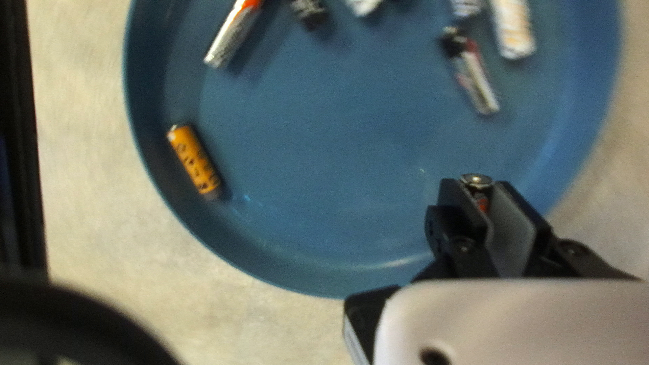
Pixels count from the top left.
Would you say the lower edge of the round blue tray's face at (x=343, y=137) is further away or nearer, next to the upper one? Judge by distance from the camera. further away
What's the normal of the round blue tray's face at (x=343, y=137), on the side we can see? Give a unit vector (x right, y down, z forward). (-0.02, 0.47, -0.88)
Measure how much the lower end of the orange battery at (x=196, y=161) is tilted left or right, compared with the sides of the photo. right by 28°
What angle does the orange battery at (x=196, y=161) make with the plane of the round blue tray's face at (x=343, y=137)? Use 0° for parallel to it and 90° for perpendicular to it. 1°
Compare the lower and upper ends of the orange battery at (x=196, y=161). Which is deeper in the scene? lower
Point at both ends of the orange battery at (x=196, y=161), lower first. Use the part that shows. (x=215, y=197) and (x=176, y=124)
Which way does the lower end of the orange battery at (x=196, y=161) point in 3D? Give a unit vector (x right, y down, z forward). (0.32, 0.85, 0.41)
